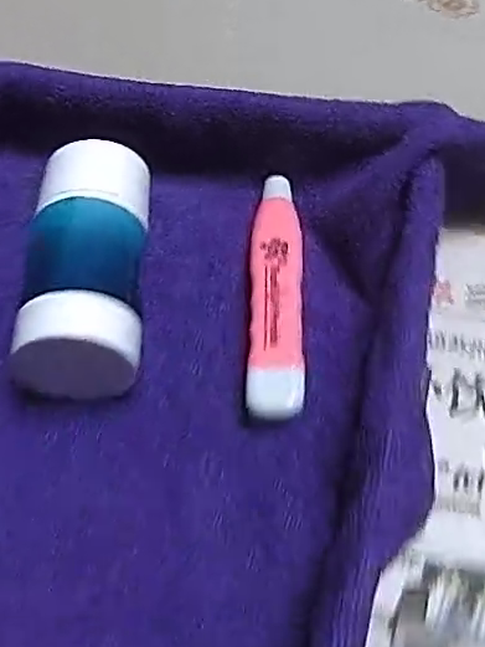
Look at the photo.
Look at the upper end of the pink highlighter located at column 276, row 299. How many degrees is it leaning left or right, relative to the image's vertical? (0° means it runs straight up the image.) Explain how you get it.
Ends: upper column 275, row 175; lower column 277, row 422
Result: left by 1°
